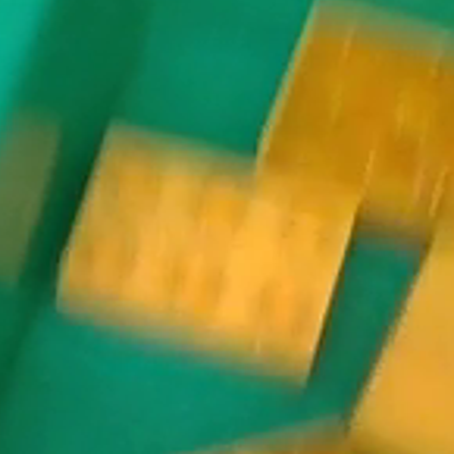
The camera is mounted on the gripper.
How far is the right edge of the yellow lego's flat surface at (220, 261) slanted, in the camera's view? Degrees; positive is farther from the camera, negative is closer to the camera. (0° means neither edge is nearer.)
-2
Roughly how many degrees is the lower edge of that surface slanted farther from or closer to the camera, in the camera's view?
7° closer to the camera
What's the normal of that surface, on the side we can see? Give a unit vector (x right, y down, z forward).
[-0.03, -0.15, -0.99]
